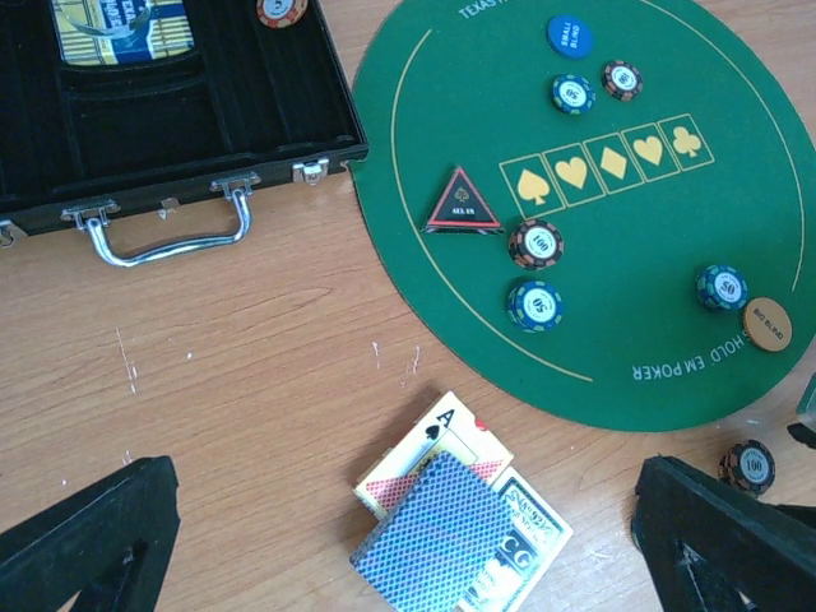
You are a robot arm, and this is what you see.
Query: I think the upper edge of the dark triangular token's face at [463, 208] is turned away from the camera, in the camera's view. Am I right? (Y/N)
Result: Y
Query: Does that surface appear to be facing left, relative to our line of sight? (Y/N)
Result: N
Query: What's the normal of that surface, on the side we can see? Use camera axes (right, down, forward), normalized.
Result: x=0.21, y=-0.26, z=-0.94
